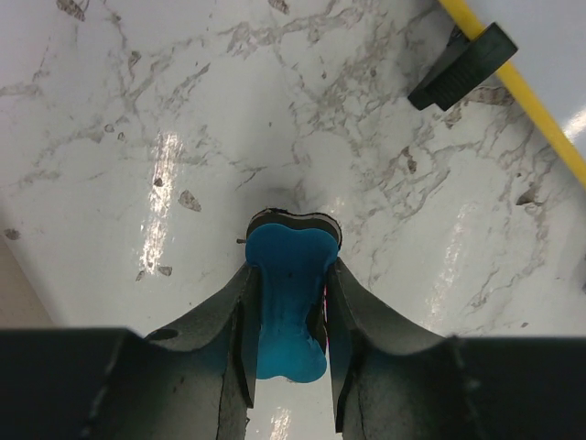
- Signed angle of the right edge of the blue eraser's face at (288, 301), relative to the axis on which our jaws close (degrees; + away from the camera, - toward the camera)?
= 0
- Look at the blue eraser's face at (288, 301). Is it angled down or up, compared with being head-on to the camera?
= down
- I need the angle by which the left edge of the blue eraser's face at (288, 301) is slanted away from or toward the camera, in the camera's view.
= 1 degree away
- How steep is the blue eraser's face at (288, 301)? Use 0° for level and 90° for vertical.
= 9 degrees
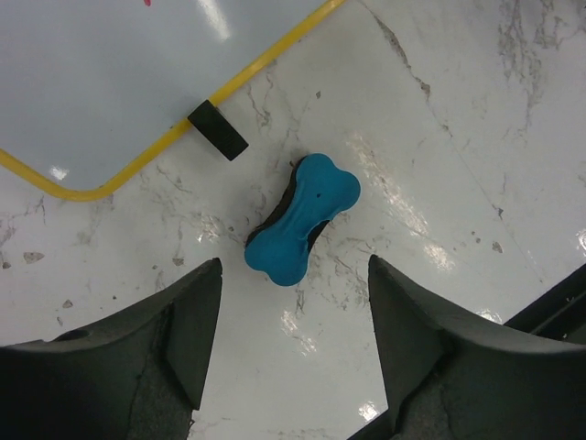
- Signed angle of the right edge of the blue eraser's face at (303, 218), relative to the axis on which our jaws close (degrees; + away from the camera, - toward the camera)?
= 6
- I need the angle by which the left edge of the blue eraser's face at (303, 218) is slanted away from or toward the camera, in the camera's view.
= 6 degrees toward
